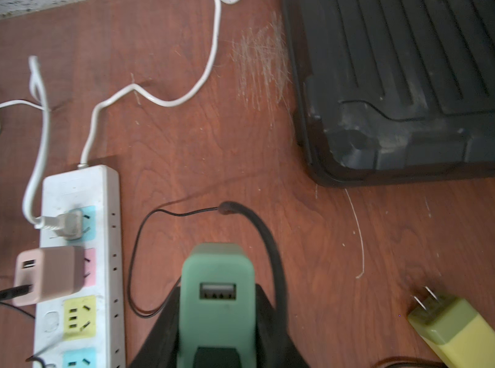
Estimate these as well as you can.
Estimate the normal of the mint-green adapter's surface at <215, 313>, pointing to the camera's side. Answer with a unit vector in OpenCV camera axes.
(0.09, -0.12, -0.99)
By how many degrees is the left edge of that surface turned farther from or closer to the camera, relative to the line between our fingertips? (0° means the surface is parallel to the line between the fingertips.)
2° farther
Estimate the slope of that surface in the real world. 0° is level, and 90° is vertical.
9°
